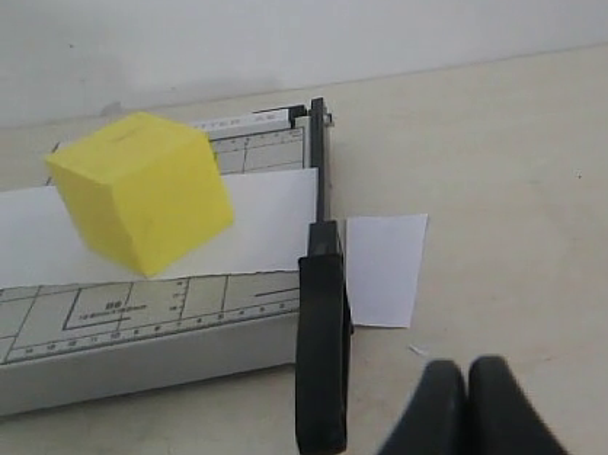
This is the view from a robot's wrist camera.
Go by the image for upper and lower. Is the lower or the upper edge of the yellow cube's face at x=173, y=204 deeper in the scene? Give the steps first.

Normal (right, down, forward): (0.69, 0.28, -0.66)
Result: The lower edge.

